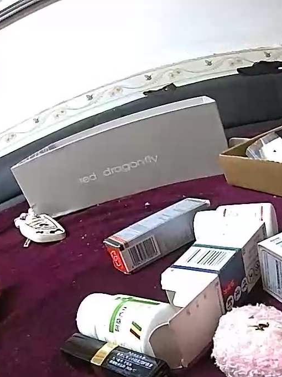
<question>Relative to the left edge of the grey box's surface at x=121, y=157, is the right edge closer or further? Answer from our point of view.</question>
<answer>Closer</answer>
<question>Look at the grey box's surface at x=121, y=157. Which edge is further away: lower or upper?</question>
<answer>The lower edge</answer>
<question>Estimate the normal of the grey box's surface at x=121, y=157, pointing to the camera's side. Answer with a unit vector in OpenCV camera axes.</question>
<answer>(-0.10, 0.31, -0.94)</answer>
